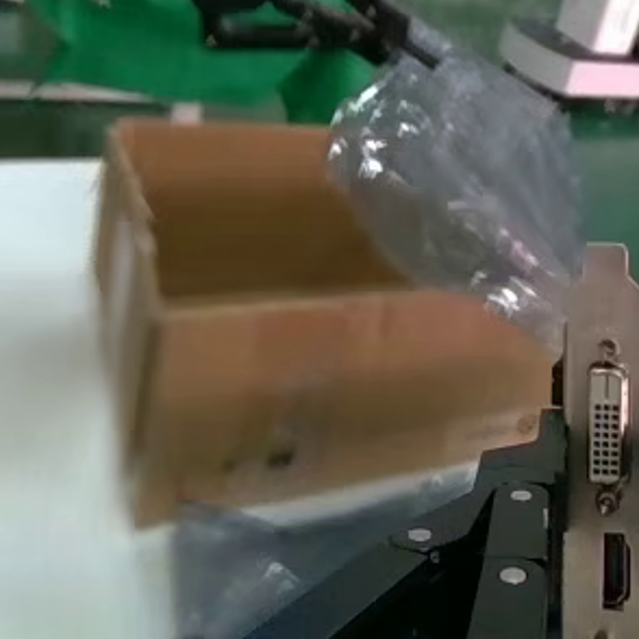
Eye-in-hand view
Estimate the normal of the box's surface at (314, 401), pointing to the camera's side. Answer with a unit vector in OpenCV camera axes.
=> (0.29, 0.60, -0.74)
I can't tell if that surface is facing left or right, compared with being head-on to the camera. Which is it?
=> Right.
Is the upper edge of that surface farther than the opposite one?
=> No.
